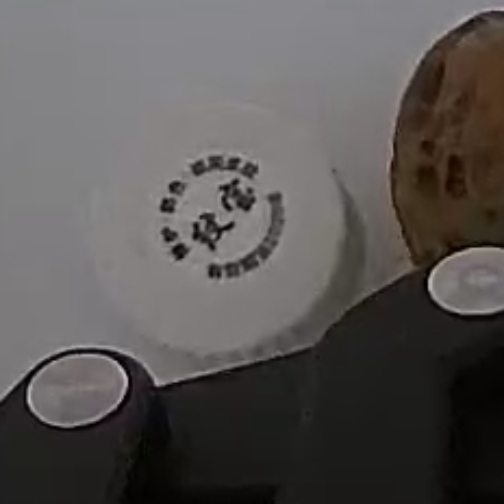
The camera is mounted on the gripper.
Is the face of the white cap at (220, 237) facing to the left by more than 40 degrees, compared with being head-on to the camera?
nope

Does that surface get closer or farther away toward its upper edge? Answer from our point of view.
farther away

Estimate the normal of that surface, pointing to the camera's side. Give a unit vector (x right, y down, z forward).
[-0.27, -0.28, -0.92]

